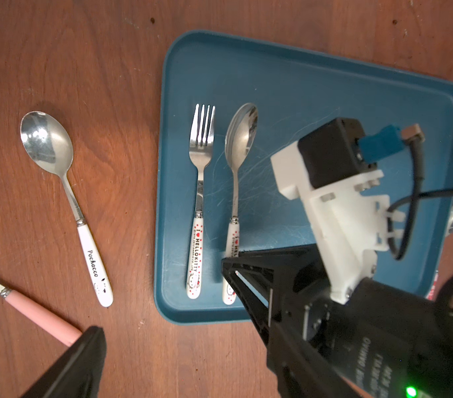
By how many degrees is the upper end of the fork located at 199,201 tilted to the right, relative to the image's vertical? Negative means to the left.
3
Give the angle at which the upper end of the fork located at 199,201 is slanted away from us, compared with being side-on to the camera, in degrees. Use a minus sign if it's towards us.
-6
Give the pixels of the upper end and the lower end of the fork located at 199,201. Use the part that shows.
204,104 and 193,298
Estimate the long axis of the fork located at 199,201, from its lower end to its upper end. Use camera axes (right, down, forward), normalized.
[0.07, -1.00, -0.07]
